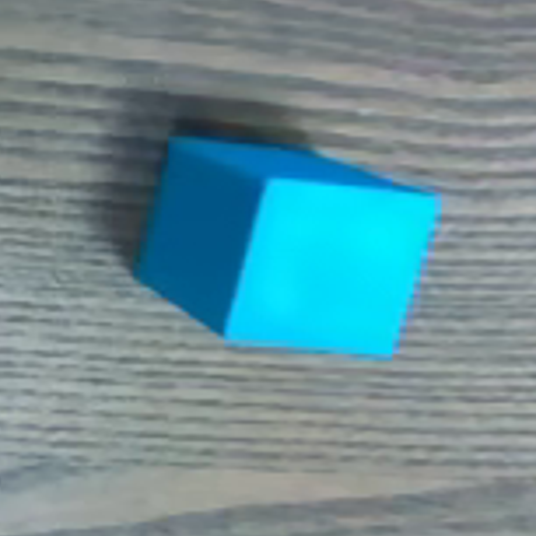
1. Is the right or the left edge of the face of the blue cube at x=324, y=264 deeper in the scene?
The right edge
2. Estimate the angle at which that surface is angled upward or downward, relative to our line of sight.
21 degrees downward
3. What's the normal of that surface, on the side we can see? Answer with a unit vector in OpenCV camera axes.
(0.51, 0.30, -0.81)
